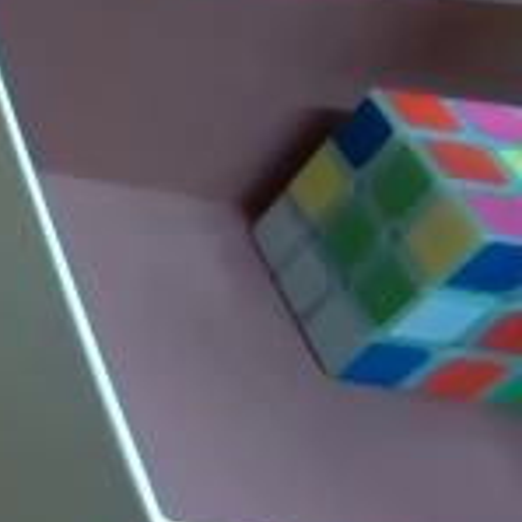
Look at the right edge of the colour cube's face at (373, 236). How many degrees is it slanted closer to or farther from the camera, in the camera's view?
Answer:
51 degrees closer to the camera
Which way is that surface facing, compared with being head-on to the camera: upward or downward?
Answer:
upward
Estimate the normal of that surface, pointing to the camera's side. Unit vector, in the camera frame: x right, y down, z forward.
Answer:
x=-0.80, y=-0.15, z=-0.58
